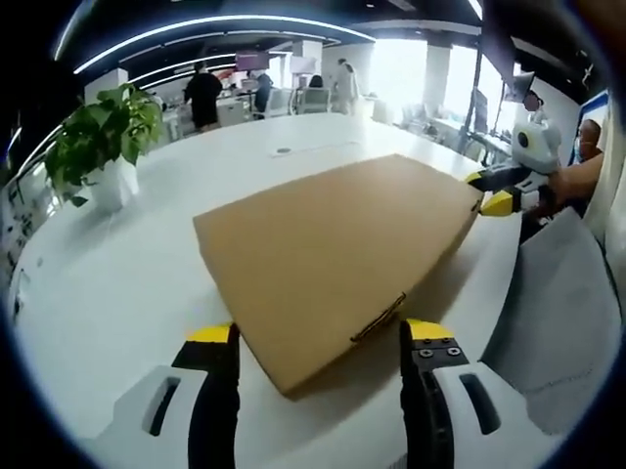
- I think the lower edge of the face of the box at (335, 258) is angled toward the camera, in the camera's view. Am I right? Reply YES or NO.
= YES
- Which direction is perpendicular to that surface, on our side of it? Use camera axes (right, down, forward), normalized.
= (-0.02, -0.77, -0.63)
